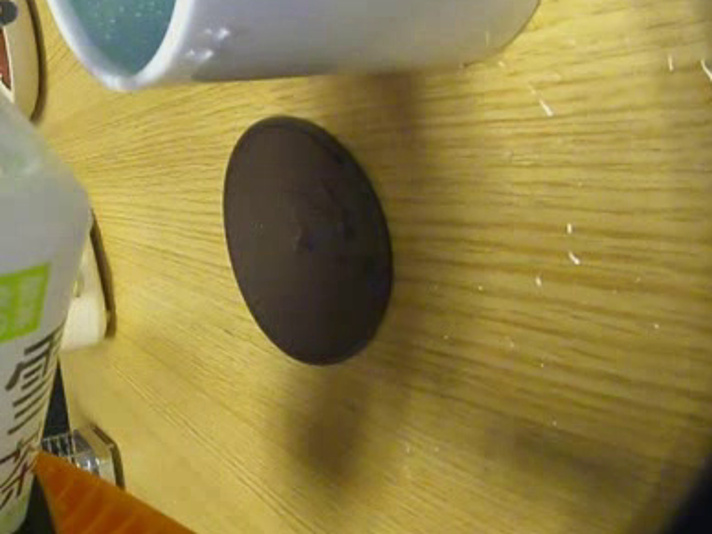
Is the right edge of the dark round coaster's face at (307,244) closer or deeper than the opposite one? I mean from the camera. closer
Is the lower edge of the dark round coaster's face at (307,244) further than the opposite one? yes
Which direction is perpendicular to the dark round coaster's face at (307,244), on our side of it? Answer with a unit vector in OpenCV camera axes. [-0.63, 0.27, -0.73]
